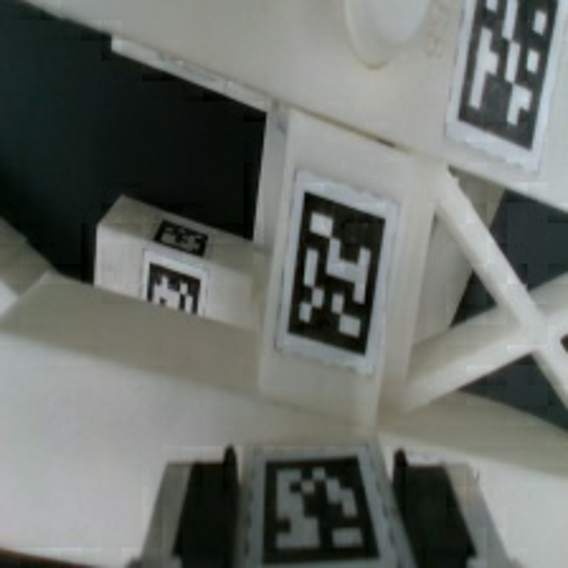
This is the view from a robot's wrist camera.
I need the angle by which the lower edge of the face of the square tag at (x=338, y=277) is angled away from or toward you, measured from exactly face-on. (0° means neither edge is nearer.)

Away from me by 15°

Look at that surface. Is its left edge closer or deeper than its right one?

Closer

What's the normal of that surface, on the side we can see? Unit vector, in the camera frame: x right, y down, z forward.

[0.09, 0.27, -0.96]

